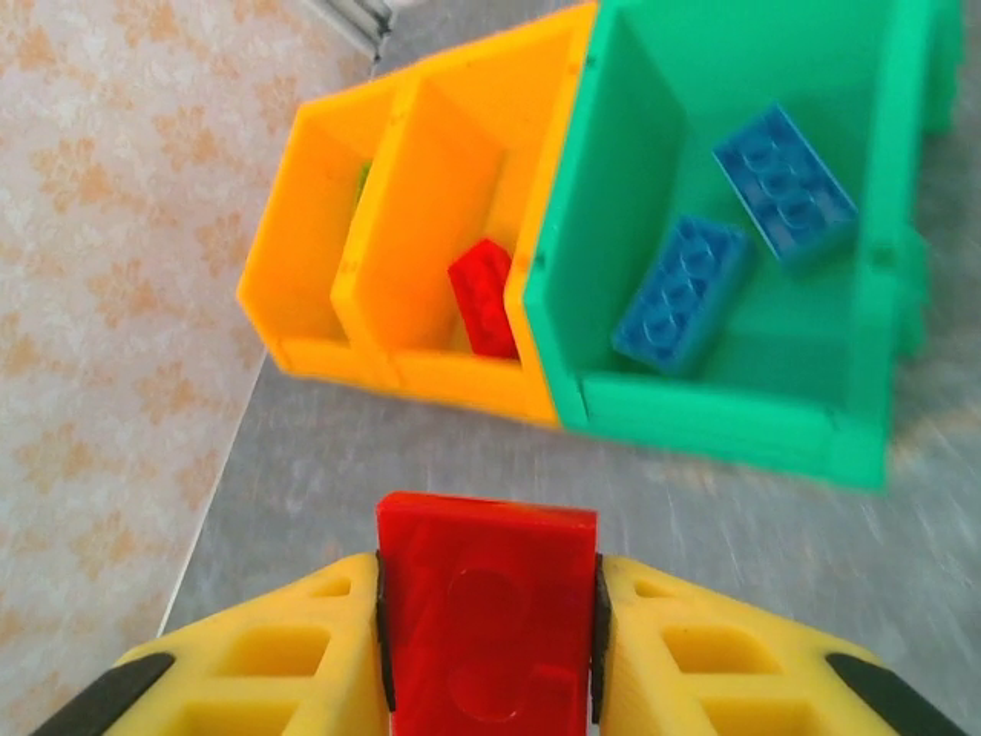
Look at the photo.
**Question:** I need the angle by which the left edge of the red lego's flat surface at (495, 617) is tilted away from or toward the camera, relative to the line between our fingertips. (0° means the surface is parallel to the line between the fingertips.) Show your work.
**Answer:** Normal (right, down, forward): [-0.15, 0.14, -0.98]
Line between the fingertips: [1.00, 0.00, -0.01]
Result: Away by 8 degrees.

